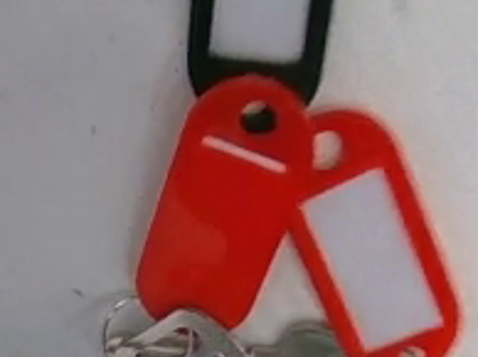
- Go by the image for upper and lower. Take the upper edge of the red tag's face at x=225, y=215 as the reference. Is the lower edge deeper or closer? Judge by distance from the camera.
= Deeper
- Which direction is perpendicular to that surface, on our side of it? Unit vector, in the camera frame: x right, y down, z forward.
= (-0.09, 0.36, -0.93)
